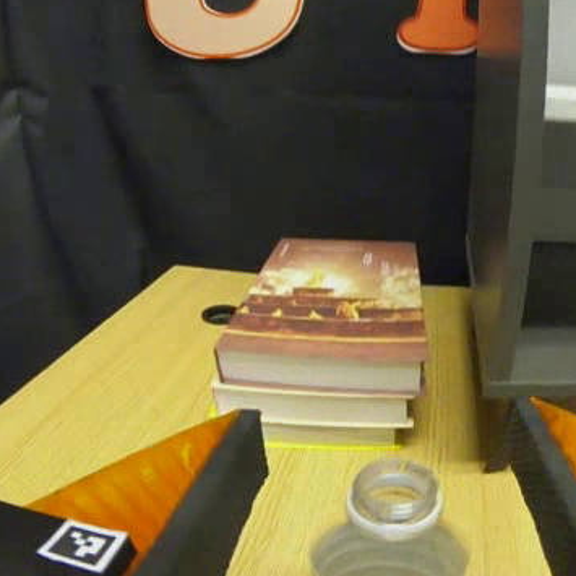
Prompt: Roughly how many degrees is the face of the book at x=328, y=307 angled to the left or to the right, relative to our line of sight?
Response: Left by 3 degrees.

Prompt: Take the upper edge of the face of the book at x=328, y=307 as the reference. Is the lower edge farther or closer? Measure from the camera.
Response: Closer.

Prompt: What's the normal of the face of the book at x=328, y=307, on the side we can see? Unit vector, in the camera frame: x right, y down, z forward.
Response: x=-0.05, y=-0.87, z=-0.49

